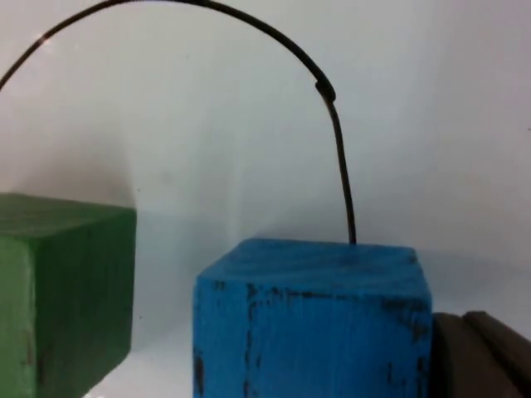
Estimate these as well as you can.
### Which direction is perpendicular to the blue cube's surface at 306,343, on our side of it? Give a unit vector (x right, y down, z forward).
[-0.22, 0.05, -0.97]

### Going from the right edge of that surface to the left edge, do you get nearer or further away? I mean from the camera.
Further away

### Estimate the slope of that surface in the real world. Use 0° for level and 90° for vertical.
3°

